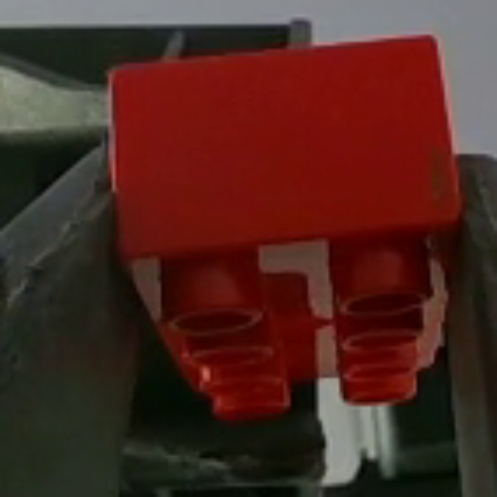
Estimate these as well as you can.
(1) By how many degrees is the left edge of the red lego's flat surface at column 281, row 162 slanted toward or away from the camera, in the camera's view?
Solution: Away by 4 degrees
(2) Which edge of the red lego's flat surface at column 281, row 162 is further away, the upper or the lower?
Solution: Upper
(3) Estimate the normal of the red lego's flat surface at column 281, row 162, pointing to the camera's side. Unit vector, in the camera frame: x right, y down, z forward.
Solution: (-0.09, -0.27, -0.96)
